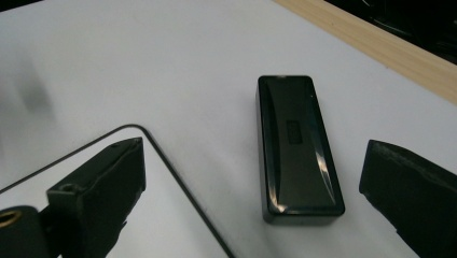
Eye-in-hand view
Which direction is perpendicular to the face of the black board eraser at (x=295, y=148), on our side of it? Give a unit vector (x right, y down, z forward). x=-0.03, y=-0.54, z=-0.84
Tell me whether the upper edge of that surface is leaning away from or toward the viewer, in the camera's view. away
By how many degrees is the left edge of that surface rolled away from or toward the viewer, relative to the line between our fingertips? away by 2 degrees
